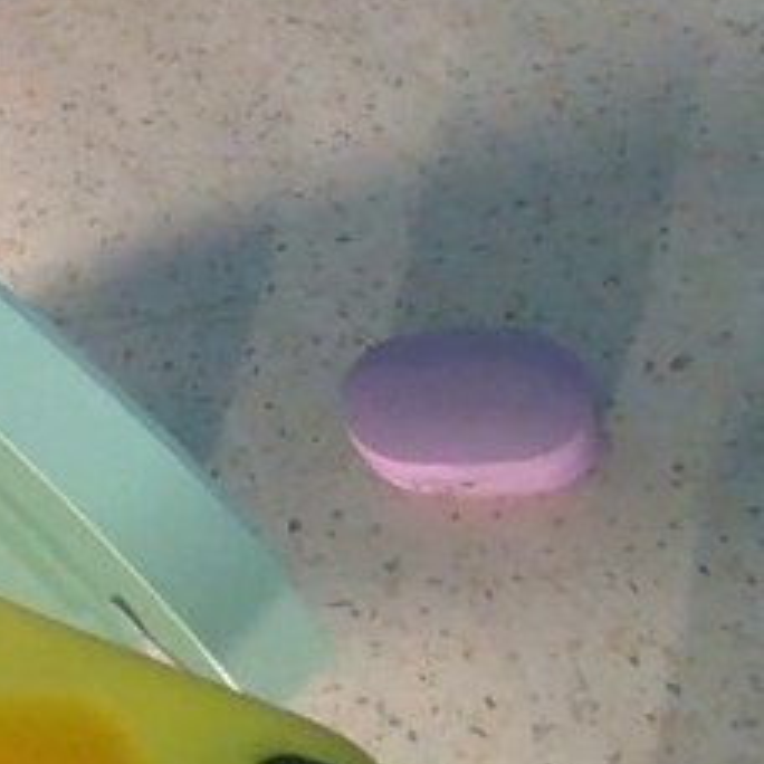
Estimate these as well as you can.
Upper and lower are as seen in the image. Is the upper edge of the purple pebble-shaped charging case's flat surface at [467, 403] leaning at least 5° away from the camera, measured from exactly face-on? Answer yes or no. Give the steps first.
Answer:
Normal (right, down, forward): (-0.22, -0.45, -0.87)
Result: yes
